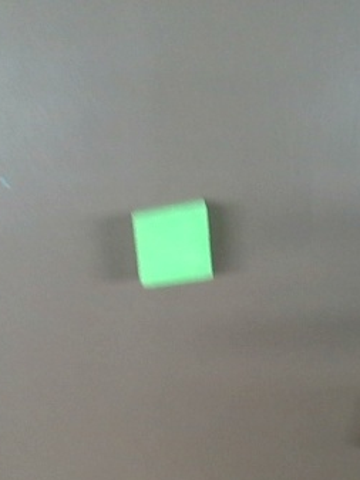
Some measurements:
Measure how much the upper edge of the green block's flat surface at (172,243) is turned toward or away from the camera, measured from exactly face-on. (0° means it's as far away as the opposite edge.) 6° toward
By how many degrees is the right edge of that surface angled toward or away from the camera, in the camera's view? 3° away
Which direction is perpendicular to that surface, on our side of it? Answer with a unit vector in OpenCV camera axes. (0.06, 0.10, -0.99)
